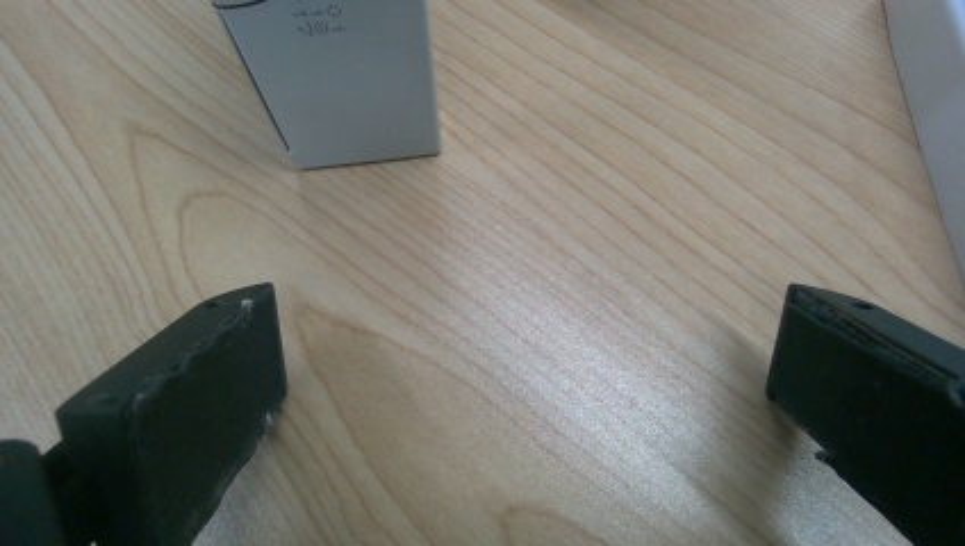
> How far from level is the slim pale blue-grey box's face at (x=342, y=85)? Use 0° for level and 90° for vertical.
89°
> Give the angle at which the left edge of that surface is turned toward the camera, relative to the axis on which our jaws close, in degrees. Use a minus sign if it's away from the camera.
8
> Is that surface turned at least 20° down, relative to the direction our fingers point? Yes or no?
Yes
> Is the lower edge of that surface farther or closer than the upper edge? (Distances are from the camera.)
Farther
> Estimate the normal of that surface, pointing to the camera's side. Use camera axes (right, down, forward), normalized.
(0.14, 0.88, -0.45)
